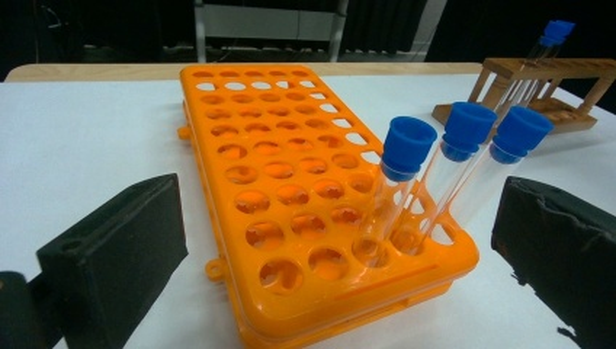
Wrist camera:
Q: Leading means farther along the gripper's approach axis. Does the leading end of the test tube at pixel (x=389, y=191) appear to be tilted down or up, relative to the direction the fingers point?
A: Down
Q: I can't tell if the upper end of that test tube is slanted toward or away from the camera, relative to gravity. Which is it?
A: Toward the camera
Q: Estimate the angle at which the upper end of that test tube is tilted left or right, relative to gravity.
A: Left by 2 degrees
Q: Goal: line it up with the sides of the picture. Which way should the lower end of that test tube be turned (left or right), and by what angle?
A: Turn it right by 20 degrees
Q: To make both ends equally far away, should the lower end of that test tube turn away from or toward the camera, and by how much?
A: Turn it toward the camera by 51 degrees
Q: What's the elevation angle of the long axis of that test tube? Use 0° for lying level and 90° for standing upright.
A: 80 degrees
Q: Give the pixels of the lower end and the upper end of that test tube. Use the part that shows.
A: (x=363, y=263) and (x=416, y=118)
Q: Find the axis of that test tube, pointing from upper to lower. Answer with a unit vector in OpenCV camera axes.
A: (-0.05, 0.68, 0.73)
